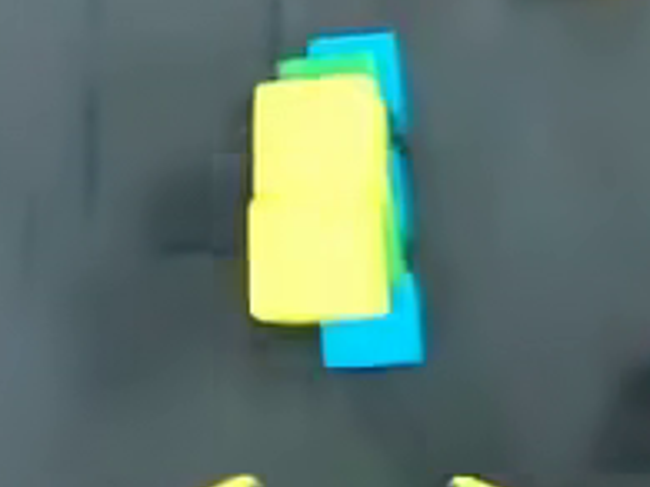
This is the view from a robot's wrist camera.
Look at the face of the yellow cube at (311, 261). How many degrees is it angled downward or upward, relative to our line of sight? Up by 7°.
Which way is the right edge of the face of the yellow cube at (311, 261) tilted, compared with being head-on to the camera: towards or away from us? Towards.
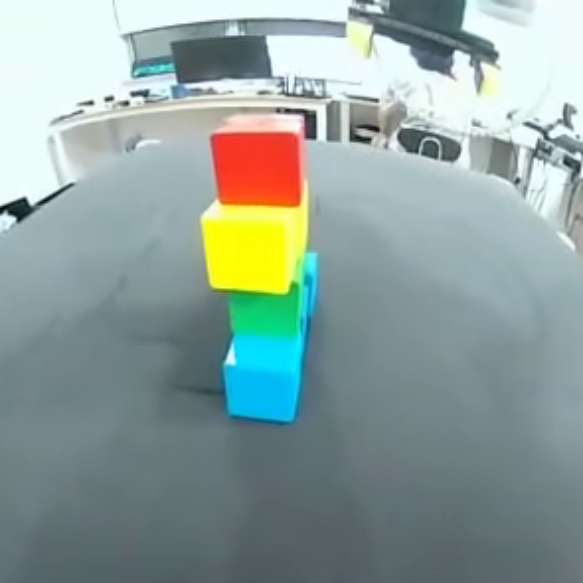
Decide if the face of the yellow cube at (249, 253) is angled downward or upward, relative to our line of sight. Down.
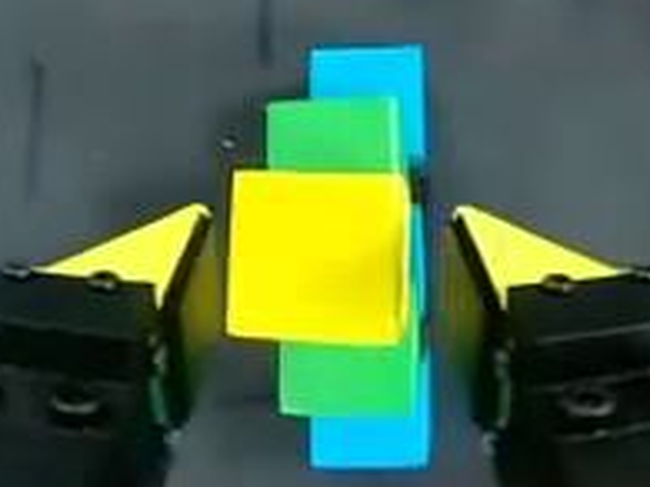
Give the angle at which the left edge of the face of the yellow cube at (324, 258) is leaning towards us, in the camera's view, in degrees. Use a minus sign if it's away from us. -7
